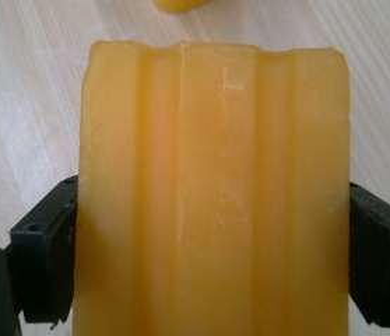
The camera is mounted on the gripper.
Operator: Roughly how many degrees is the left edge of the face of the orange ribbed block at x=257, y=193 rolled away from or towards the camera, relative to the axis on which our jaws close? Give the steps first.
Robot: Normal (right, down, forward): x=0.13, y=-0.03, z=-0.99
Line between the fingertips: x=1.00, y=0.01, z=0.07
Result: 3° towards the camera
